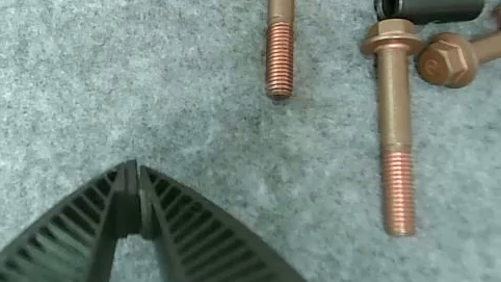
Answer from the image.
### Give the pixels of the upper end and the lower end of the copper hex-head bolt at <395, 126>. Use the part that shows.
<390, 19> and <400, 236>

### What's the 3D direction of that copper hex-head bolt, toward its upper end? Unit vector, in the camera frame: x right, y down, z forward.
x=0.04, y=-0.98, z=0.19

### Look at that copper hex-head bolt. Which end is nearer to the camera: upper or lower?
Lower.

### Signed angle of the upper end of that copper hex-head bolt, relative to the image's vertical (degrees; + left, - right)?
3

